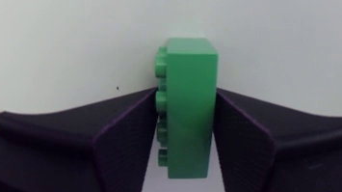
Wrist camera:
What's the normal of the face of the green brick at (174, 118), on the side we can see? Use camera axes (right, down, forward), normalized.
(0.00, 0.35, -0.94)
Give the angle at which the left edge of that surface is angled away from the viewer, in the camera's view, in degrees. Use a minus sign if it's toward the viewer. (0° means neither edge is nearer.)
-1
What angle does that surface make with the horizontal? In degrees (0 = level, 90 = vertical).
4°
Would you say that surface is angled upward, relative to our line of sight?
No
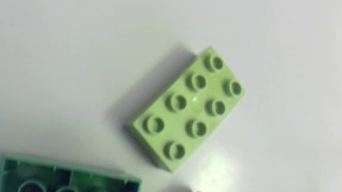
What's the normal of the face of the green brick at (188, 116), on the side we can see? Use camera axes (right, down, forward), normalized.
(0.39, -0.14, -0.91)
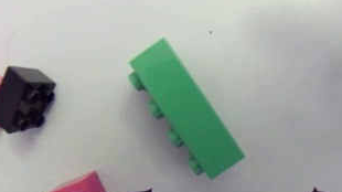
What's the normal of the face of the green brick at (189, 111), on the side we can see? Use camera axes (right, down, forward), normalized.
(-0.09, 0.00, -1.00)
